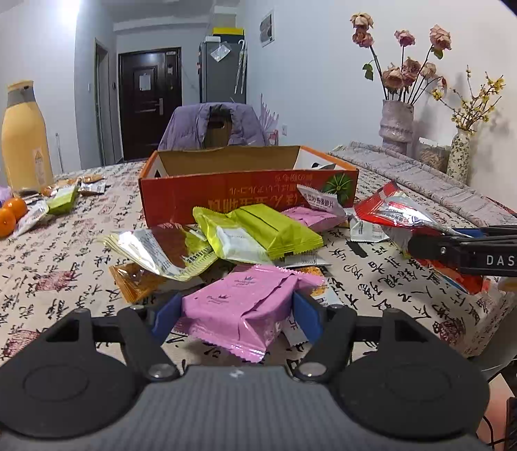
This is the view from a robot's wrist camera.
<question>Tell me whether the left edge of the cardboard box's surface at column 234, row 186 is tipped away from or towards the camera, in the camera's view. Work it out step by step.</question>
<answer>Normal (right, down, forward): [0.27, 0.47, -0.84]
Result: Towards.</answer>
